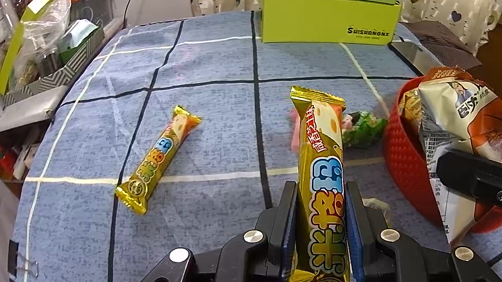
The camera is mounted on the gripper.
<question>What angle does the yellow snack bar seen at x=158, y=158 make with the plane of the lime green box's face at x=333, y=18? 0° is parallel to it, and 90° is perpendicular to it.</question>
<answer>67 degrees</answer>
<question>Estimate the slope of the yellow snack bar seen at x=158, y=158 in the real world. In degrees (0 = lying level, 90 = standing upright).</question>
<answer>0 degrees</answer>
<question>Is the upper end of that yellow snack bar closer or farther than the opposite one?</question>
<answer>Farther</answer>
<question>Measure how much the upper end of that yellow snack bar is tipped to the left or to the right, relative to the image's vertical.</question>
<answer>Right by 33 degrees</answer>
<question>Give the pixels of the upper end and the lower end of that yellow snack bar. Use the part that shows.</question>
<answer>x=191, y=111 and x=128, y=207</answer>
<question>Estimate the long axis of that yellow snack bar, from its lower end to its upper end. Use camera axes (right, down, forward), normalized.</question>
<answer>[0.36, -0.72, 0.59]</answer>
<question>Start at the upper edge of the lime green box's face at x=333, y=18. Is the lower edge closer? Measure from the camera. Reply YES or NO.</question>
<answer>NO</answer>
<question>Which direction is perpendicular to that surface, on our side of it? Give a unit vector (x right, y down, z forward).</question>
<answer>[0.04, 0.76, -0.65]</answer>
